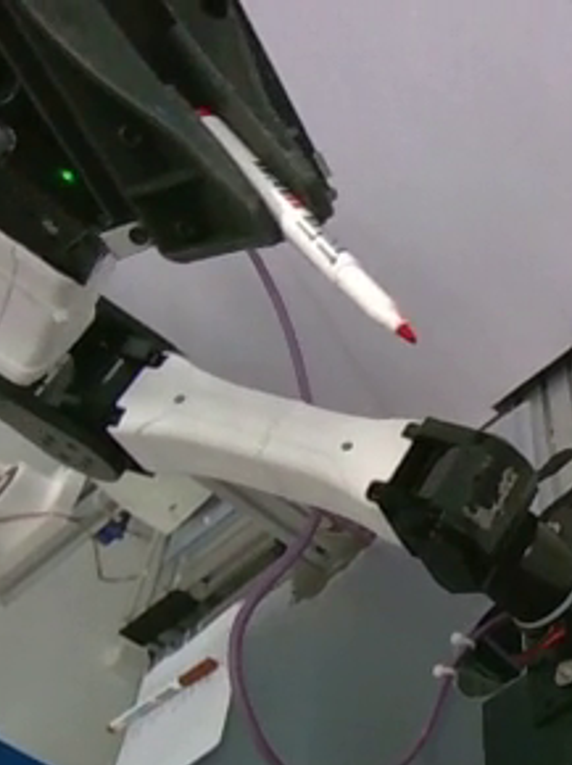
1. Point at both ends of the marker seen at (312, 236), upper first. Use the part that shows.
(199, 111) and (410, 345)
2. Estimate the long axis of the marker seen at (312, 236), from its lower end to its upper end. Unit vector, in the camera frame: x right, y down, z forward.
x=-0.43, y=-0.57, z=0.70
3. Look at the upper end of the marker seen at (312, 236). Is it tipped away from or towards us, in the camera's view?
away
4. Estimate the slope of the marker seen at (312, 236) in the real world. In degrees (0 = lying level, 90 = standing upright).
30°
